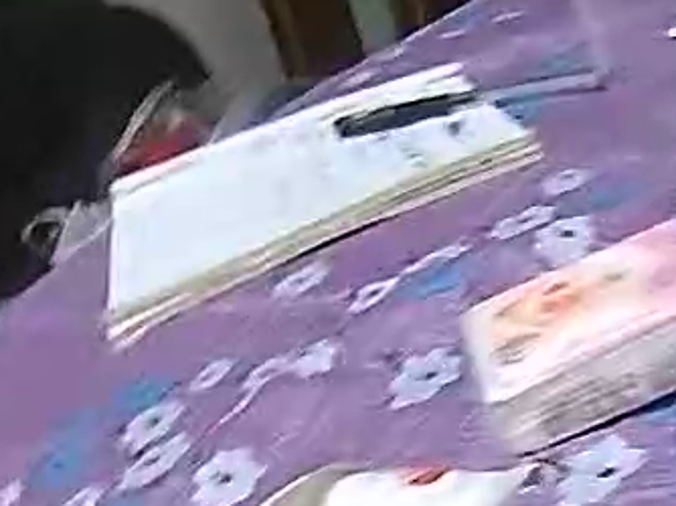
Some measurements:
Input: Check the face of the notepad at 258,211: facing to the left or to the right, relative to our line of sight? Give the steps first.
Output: Normal (right, down, forward): (-0.31, -0.88, -0.36)
Result: Left.
